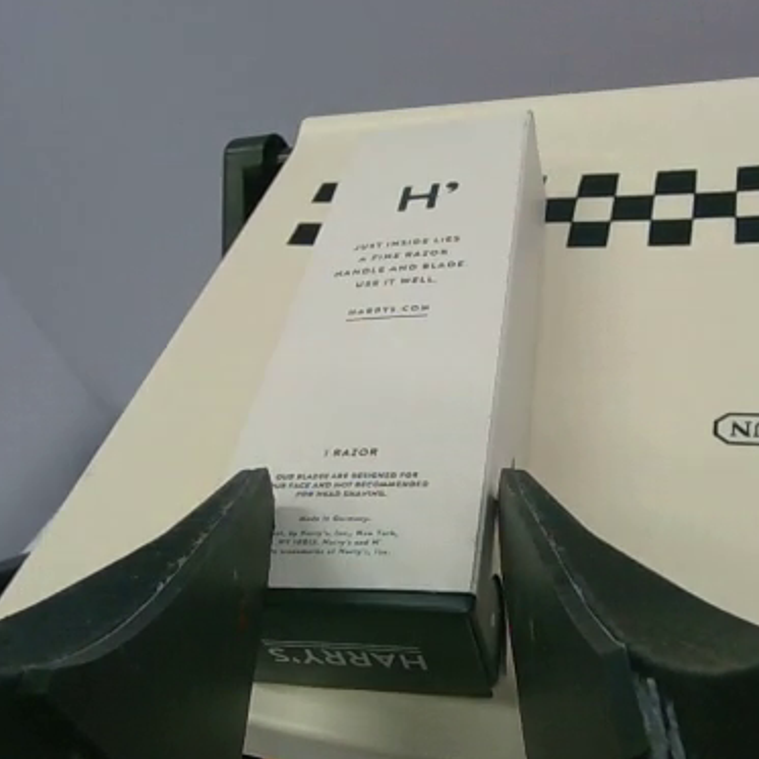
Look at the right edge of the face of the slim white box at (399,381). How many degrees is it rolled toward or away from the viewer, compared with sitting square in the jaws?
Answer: 14 degrees toward.
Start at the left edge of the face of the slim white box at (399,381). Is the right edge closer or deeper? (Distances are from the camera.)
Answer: Closer.
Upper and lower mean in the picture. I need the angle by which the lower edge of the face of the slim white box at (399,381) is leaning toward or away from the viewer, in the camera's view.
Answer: 44 degrees toward.
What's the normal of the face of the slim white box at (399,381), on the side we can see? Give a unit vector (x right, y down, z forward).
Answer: [-0.27, -0.68, -0.68]
